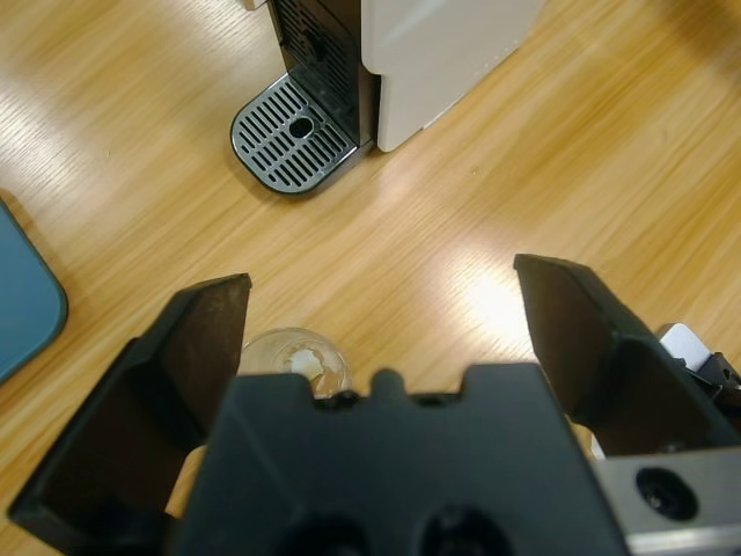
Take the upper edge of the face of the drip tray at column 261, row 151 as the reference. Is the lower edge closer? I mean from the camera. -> yes
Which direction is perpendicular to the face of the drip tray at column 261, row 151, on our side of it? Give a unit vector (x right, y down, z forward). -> x=0.03, y=-0.13, z=-0.99
